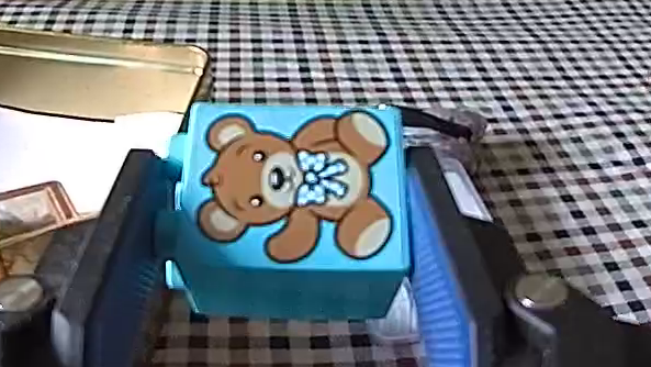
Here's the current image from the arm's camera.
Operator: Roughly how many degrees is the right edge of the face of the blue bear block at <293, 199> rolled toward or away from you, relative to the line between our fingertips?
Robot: Toward me by 1°
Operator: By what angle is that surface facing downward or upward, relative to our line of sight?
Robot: Upward by 23°
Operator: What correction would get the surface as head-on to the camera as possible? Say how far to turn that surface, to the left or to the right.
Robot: Turn it to the left by 1°
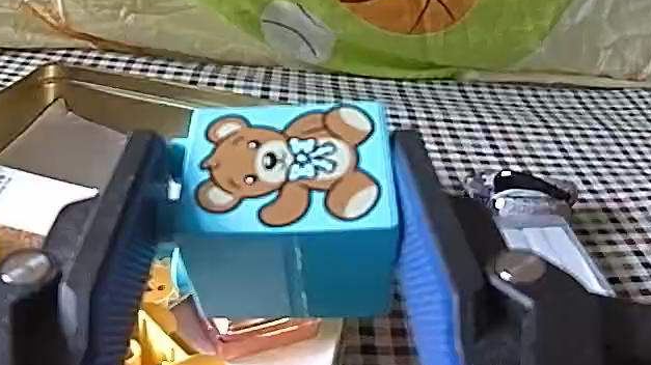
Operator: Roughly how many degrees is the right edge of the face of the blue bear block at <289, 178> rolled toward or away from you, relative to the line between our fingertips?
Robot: Toward me by 4°
